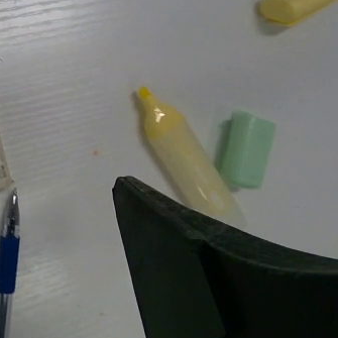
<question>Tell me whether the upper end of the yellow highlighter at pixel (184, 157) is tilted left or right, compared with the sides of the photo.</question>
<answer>left</answer>
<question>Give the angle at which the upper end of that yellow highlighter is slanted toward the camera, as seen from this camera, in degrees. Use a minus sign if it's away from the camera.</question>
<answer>24</answer>
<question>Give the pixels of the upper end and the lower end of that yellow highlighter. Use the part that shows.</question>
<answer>(141, 88) and (232, 232)</answer>
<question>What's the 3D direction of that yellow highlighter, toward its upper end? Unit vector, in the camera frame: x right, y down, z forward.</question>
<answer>x=-0.47, y=-0.79, z=-0.39</answer>
